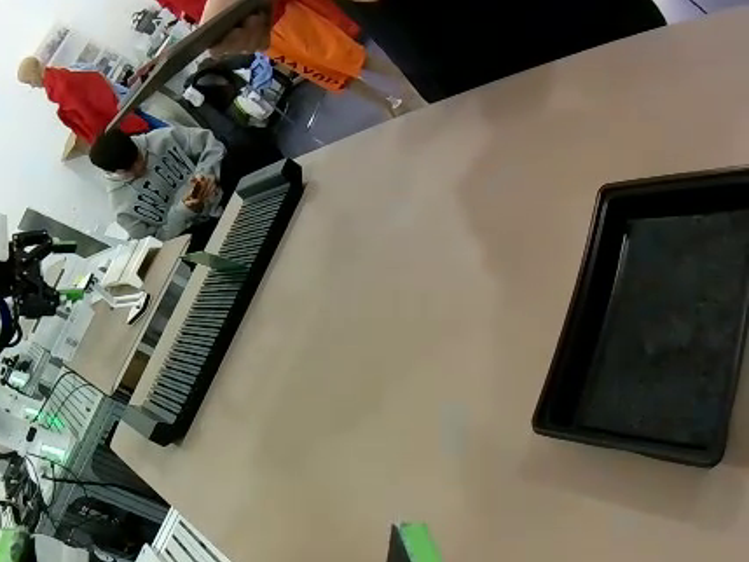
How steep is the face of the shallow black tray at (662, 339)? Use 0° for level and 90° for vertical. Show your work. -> Normal (right, down, forward): [-0.73, -0.50, -0.46]
Up: [-0.71, -0.49, -0.50]
Result: 3°.
